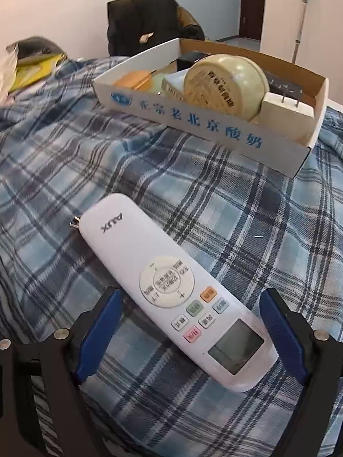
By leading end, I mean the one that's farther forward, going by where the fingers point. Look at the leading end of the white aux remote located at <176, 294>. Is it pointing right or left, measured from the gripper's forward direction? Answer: left
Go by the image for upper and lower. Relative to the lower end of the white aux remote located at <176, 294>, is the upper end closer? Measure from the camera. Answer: no
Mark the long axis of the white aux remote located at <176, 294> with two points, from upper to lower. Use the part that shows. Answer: <95, 203> and <264, 376>
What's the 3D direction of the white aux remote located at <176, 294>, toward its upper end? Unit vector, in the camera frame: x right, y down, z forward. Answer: (-0.67, -0.64, 0.38)
